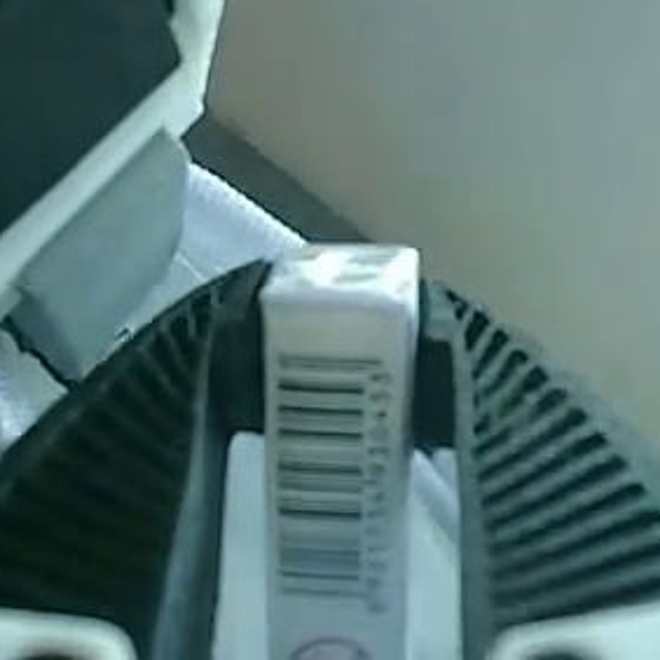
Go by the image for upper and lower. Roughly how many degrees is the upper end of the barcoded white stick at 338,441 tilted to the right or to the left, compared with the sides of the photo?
To the right by 3°
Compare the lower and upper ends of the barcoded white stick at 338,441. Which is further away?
The lower end
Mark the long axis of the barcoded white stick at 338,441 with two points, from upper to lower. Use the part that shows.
347,247 and 328,659
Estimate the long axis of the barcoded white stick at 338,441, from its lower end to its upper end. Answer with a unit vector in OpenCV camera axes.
(0.03, -0.90, -0.44)
